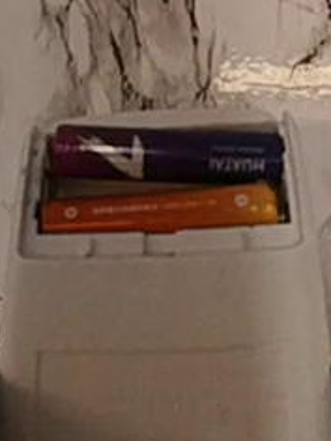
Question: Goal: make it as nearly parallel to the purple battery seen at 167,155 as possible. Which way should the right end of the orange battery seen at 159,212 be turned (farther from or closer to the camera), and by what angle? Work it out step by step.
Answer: Ends: right 278,204; left 41,217
Axis, left to right (right, down, forward): [1.00, -0.05, -0.06]
Other ends: right 283,159; left 50,150
Other axis, left to right: [1.00, 0.04, 0.01]
Result: Turn it farther from the camera by 4 degrees

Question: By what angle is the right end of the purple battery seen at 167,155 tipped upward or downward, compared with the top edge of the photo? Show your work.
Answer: Ends: right 283,159; left 50,150
Result: Down by 2 degrees

